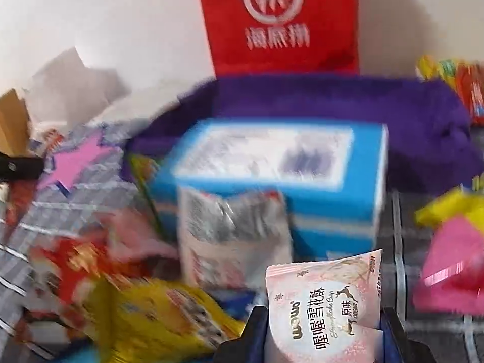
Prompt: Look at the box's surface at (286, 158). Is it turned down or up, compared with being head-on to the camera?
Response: Up

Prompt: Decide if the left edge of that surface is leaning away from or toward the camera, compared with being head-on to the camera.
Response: Away

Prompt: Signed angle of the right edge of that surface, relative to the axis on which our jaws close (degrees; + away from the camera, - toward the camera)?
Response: -3

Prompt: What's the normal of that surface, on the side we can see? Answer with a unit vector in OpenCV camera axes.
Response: (-0.23, -0.76, -0.60)

